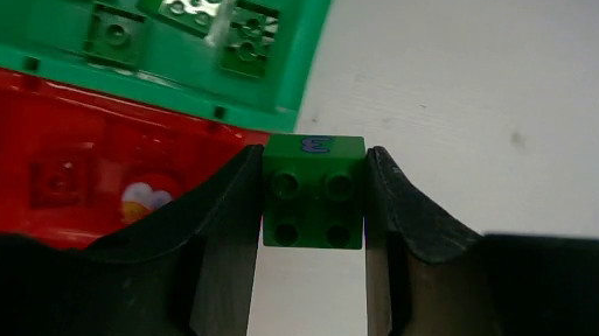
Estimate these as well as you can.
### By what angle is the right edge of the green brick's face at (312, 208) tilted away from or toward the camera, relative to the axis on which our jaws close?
toward the camera by 3 deg

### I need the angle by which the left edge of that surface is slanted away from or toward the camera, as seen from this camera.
away from the camera by 5 deg

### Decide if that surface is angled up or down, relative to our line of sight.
down

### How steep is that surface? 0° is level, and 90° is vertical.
24 deg

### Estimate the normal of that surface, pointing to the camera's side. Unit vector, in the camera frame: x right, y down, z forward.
x=-0.11, y=0.39, z=-0.92

